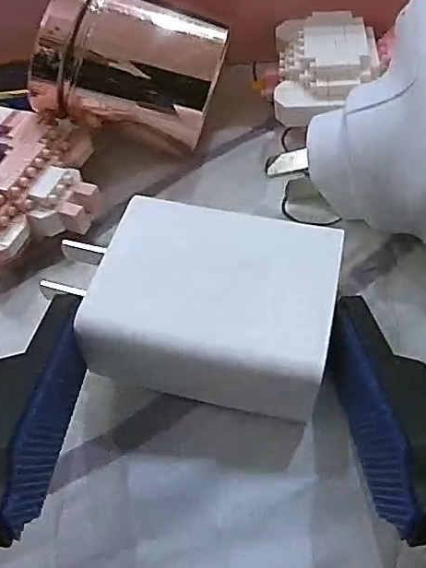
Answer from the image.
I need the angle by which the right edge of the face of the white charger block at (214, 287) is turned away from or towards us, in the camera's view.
Towards by 1 deg
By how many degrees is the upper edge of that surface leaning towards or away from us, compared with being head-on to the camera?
Away by 32 deg
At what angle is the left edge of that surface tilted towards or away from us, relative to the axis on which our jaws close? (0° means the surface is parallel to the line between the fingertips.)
Away by 2 deg
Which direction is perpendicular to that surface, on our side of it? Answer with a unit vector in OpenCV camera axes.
x=-0.02, y=-0.53, z=-0.85
